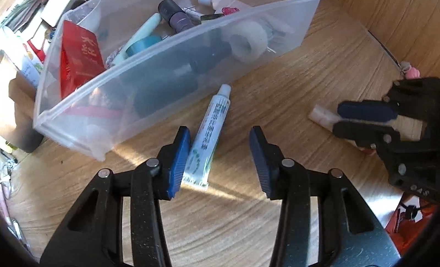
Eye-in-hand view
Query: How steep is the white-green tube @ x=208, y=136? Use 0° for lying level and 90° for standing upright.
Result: 2°
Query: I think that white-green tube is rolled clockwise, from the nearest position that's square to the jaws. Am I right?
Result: yes
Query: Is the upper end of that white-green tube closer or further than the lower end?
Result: further
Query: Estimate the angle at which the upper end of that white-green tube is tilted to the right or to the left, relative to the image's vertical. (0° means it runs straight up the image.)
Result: right by 19°
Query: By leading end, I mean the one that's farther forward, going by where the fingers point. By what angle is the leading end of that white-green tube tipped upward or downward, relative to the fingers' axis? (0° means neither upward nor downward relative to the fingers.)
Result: up by 43°
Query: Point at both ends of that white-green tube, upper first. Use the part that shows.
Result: x=226, y=84 and x=189, y=188
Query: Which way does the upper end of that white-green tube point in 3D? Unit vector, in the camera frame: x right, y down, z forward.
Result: (0.29, -0.92, 0.27)
